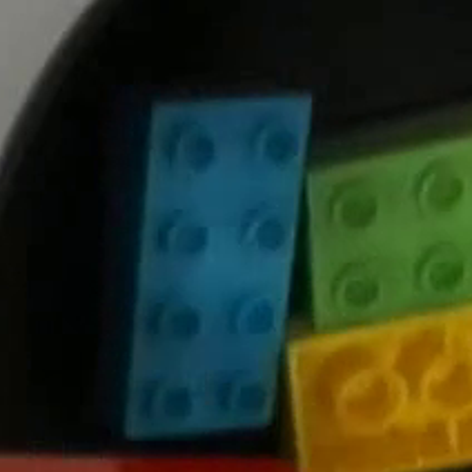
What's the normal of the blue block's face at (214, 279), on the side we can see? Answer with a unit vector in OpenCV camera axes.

x=0.45, y=0.24, z=-0.86

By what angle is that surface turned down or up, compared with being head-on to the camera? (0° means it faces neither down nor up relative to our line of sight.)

17 degrees down

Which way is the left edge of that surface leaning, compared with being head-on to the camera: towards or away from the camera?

towards the camera

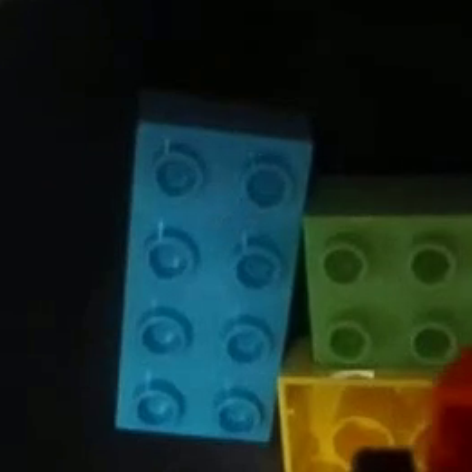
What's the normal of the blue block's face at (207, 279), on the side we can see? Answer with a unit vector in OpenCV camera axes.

x=-0.10, y=0.31, z=-0.95

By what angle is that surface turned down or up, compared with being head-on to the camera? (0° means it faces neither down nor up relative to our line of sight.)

20 degrees down

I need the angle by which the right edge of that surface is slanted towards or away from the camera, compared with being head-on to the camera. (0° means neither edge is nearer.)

7 degrees towards the camera

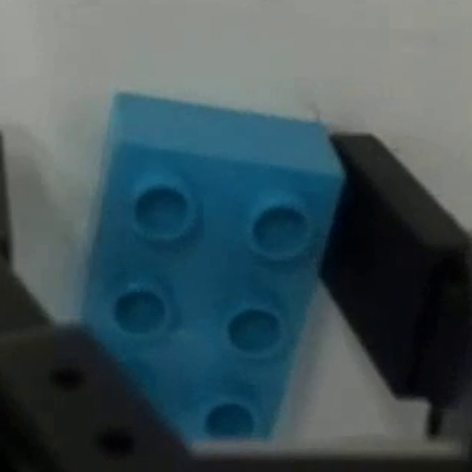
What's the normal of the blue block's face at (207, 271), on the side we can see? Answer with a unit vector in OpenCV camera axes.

x=0.09, y=0.42, z=-0.90

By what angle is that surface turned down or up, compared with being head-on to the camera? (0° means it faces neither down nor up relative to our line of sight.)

27 degrees down

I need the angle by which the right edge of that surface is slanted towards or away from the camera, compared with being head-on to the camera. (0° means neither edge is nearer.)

4 degrees away from the camera

